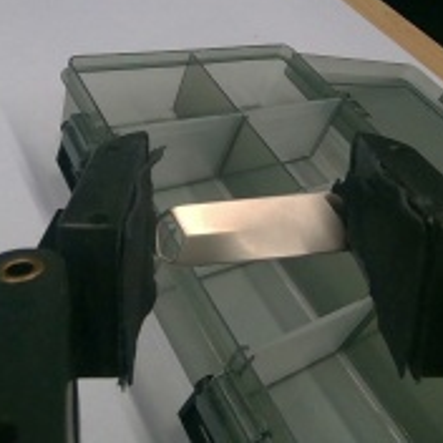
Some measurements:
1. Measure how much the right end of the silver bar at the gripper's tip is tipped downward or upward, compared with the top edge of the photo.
Upward by 3°.
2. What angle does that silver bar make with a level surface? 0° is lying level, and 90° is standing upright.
9°.
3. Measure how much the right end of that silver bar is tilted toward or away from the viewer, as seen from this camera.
Away from the viewer by 16°.
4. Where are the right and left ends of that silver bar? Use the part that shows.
(343, 226) and (156, 237)
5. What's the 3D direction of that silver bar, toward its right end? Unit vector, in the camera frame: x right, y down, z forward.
x=0.97, y=-0.06, z=0.22
